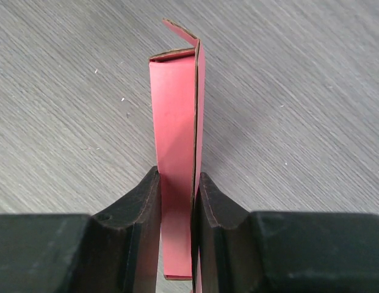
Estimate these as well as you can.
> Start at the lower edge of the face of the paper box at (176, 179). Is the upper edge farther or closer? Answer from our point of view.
Closer
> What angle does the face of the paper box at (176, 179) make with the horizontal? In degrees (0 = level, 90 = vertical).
19°
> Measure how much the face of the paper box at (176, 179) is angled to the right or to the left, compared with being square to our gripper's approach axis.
Left by 6°
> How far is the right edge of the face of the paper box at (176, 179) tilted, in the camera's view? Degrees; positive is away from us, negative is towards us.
-8
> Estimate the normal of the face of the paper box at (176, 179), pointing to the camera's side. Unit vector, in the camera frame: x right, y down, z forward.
x=-0.08, y=0.34, z=-0.94
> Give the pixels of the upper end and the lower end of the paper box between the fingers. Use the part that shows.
(178, 20) and (177, 279)
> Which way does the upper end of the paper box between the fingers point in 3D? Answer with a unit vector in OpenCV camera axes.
x=0.02, y=-0.93, z=-0.36
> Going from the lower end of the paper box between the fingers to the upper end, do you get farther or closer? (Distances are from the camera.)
Closer
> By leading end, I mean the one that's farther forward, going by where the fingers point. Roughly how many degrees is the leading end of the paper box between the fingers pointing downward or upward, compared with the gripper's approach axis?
Up by 61°
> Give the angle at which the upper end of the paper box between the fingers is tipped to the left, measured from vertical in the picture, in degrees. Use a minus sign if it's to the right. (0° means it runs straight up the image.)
0
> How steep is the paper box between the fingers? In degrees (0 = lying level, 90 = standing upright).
19°
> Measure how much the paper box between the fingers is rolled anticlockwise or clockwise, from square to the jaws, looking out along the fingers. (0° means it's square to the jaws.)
0°
